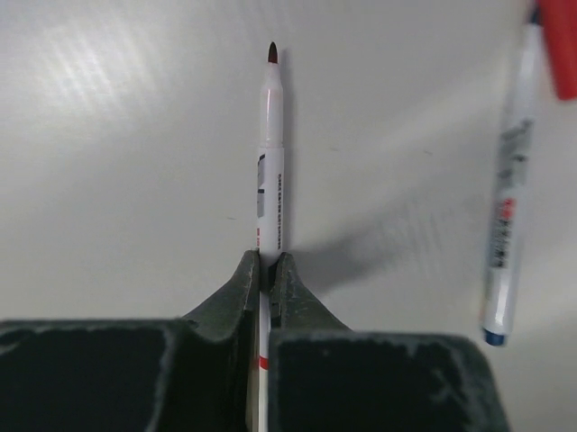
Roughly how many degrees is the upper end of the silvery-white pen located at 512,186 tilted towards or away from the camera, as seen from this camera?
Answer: towards by 14 deg
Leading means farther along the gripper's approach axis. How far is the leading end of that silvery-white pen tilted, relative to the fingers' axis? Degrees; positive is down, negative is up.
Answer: -57
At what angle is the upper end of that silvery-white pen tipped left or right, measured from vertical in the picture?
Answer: right by 7 deg
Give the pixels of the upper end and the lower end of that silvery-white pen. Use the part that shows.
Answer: 533,8 and 493,345
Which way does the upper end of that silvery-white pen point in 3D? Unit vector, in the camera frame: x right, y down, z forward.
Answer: [-0.07, -0.96, -0.28]
